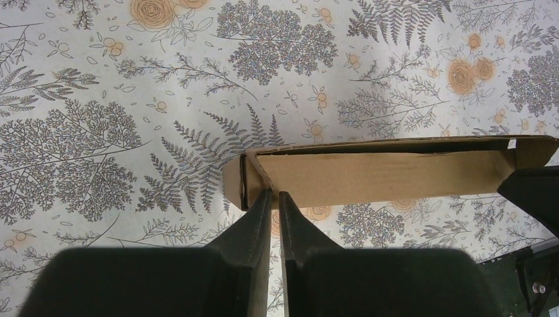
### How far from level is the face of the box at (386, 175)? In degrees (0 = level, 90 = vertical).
8°

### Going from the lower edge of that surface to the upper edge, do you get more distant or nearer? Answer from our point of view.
nearer

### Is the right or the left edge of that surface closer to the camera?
left

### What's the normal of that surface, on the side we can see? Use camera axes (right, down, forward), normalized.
x=0.26, y=0.08, z=-0.96

